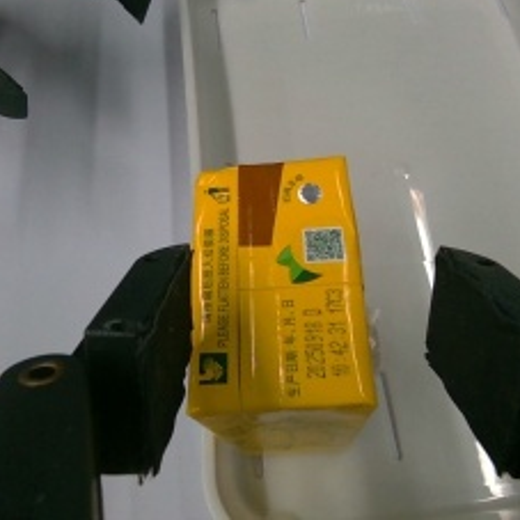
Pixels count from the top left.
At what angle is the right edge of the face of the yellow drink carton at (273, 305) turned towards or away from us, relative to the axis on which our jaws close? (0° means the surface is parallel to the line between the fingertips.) 5° towards
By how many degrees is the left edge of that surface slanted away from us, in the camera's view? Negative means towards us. 3
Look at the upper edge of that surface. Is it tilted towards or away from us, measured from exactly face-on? away
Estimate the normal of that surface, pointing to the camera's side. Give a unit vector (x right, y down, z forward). x=-0.08, y=-0.42, z=-0.90
